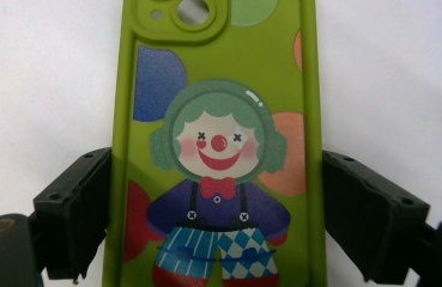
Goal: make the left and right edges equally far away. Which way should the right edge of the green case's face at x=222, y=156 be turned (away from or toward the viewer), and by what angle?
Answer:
turn it toward the viewer by 7 degrees
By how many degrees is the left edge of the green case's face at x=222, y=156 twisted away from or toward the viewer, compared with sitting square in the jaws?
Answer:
away by 1 degree
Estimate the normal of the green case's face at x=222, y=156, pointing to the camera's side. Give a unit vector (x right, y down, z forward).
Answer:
x=0.12, y=-0.16, z=-0.98
